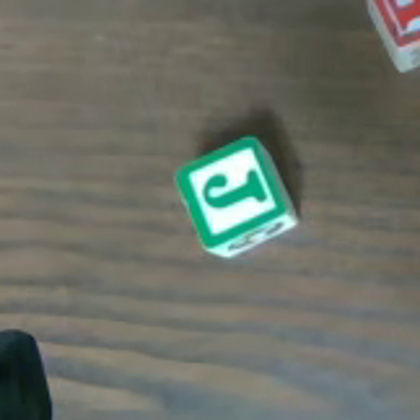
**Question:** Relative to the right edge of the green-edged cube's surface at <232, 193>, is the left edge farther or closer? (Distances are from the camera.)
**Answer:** Farther.

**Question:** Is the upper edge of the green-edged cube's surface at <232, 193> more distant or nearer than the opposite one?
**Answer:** More distant.

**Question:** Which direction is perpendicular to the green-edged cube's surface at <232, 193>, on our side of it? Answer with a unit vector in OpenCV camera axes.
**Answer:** [-0.22, -0.12, -0.97]

